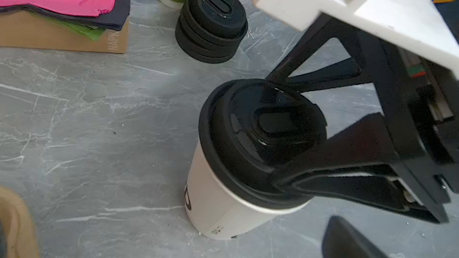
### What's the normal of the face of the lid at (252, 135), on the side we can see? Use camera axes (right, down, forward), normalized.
(0.28, -0.51, -0.81)

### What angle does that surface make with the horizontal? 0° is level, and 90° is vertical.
2 deg

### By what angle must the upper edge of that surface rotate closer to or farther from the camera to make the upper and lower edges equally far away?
turn it 32 deg closer to the camera

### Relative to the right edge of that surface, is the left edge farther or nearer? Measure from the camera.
nearer

